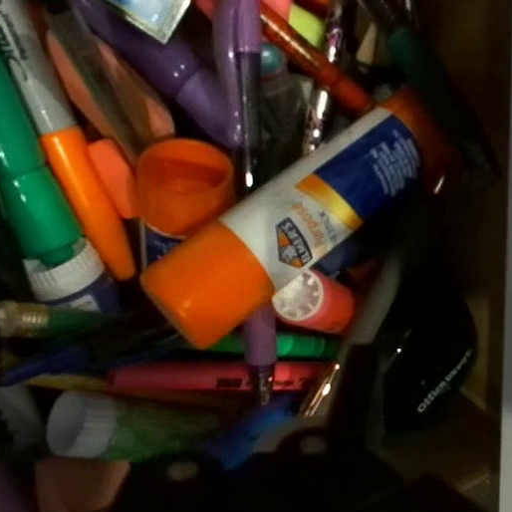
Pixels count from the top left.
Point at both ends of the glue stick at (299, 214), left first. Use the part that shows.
(169, 320) and (425, 111)
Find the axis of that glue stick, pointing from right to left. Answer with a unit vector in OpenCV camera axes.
x=-0.75, y=0.63, z=-0.21
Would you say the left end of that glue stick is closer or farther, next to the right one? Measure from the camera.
Closer
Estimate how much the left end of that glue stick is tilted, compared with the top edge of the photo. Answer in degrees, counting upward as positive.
-39
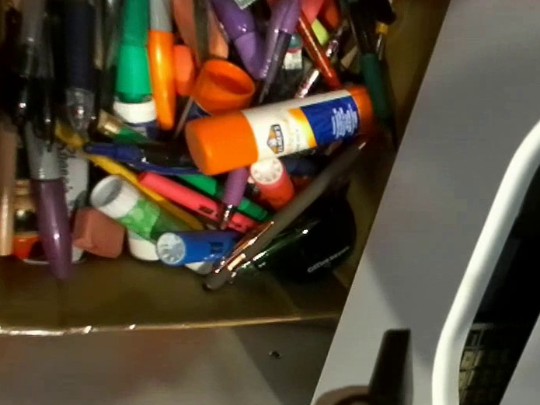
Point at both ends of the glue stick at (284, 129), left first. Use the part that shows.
(190, 154) and (371, 105)
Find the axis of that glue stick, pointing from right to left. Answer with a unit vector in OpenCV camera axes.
x=-0.89, y=0.33, z=-0.31
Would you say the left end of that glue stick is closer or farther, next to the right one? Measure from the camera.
Closer
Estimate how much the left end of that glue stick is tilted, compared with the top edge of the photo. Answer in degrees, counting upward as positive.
-15
